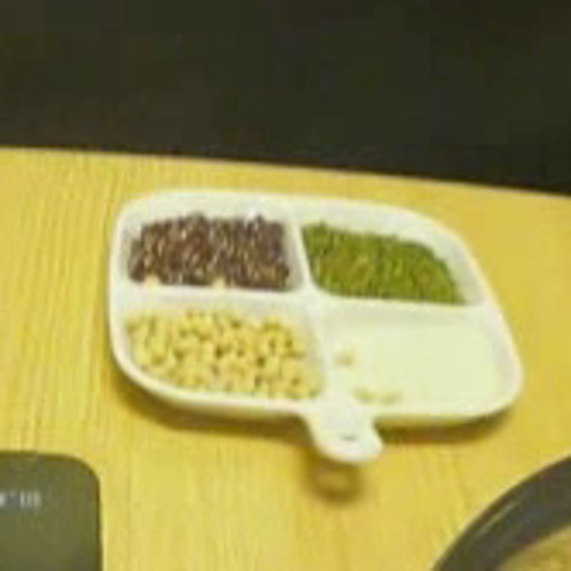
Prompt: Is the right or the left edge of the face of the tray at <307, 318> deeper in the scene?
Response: right

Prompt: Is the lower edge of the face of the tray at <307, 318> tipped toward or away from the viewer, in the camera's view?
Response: toward

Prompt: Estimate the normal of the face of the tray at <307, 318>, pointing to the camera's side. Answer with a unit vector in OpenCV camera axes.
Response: x=0.17, y=-0.83, z=-0.53

